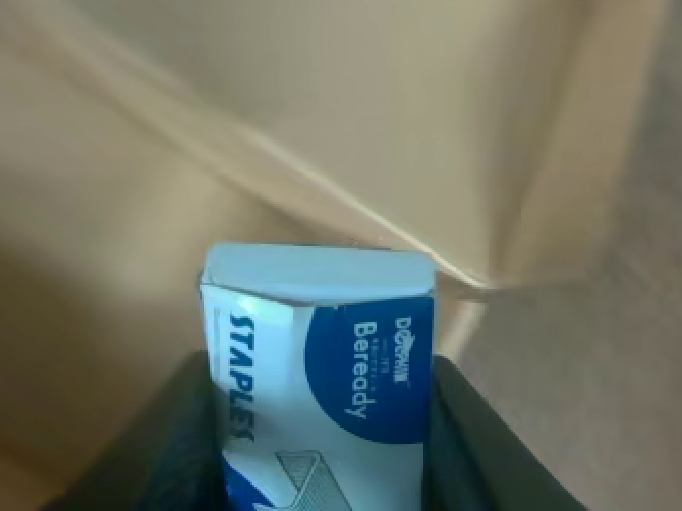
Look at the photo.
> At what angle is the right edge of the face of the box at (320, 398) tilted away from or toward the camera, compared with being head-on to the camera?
2 deg away
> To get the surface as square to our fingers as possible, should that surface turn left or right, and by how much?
turn it 2 deg left
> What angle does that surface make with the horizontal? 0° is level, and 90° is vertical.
23 deg
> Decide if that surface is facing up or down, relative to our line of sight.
down
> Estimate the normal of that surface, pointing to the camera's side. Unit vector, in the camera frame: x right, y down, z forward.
x=0.05, y=0.40, z=-0.92
